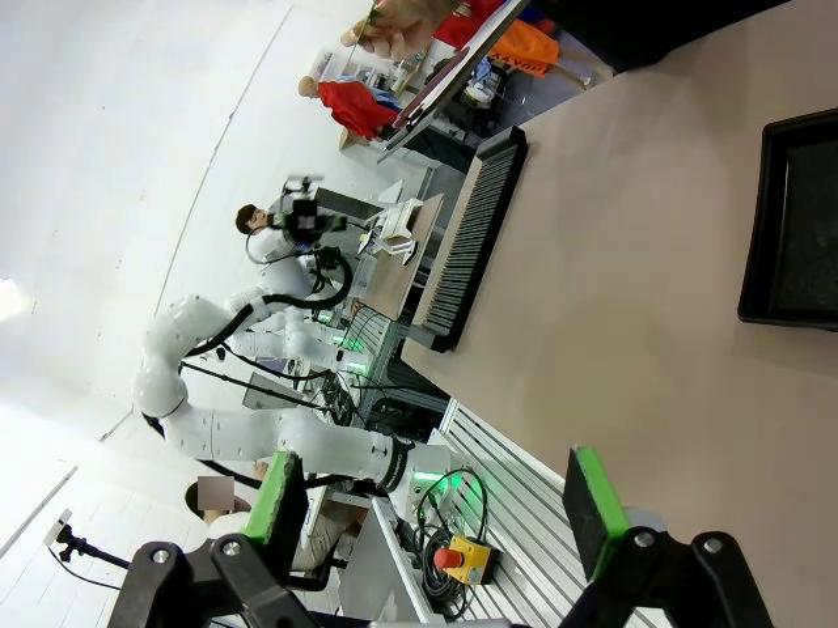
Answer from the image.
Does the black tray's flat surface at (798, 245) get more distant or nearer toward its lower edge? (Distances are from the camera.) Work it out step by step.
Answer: Normal (right, down, forward): x=-0.91, y=-0.34, z=-0.24
Result: Nearer
